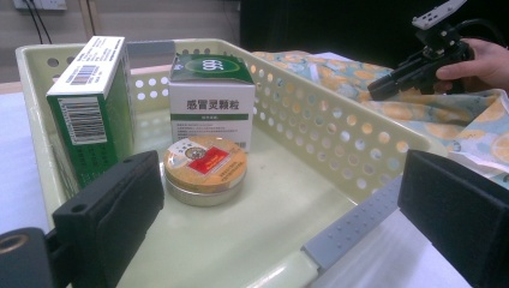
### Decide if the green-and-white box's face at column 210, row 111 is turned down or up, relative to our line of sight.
down

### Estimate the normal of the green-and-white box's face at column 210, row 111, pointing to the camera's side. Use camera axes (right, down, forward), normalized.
x=0.19, y=0.54, z=-0.82

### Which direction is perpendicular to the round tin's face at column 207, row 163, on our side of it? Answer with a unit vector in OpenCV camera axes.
x=0.13, y=-0.78, z=-0.61

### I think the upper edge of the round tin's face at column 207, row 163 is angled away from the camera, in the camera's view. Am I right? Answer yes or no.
yes

